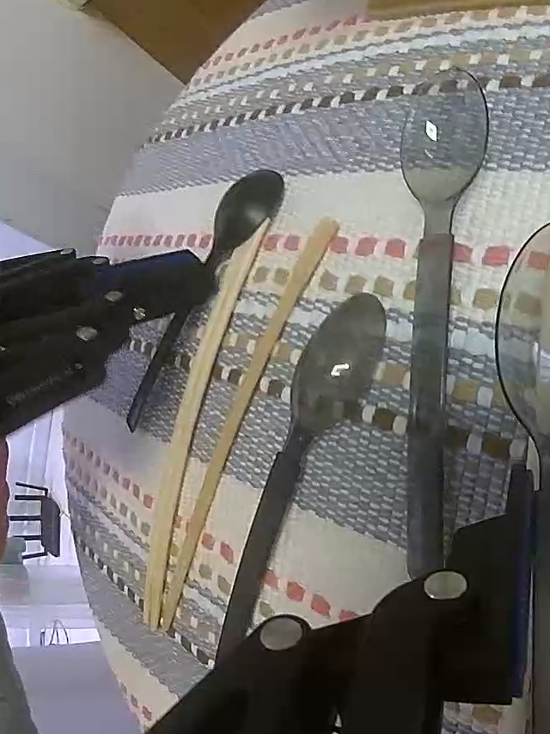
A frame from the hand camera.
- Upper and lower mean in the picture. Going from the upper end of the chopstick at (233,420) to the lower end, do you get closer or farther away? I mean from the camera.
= Farther away
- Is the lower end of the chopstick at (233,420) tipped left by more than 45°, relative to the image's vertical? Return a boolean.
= False
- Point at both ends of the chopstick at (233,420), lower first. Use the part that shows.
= (167,632) and (332,219)
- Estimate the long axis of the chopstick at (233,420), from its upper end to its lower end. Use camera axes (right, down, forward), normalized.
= x=-0.43, y=0.87, z=0.22
